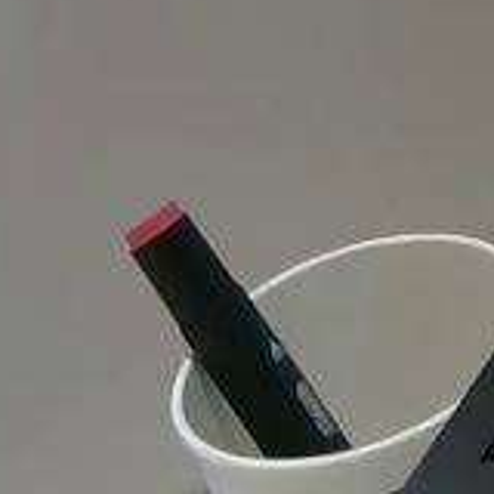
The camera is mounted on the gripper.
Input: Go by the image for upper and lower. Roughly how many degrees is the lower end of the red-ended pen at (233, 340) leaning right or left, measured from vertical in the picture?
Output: 34 degrees right.
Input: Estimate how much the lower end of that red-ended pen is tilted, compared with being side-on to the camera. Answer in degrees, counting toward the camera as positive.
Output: -6
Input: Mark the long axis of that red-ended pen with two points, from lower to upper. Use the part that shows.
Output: (322, 469) and (147, 216)
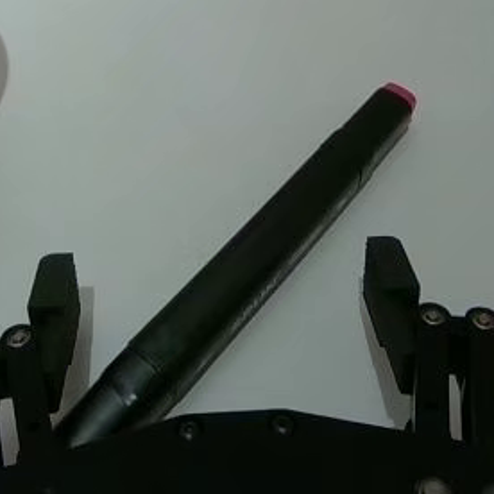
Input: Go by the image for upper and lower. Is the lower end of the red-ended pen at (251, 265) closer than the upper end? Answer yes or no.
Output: Yes.
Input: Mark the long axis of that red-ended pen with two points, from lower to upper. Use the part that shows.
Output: (77, 457) and (407, 90)
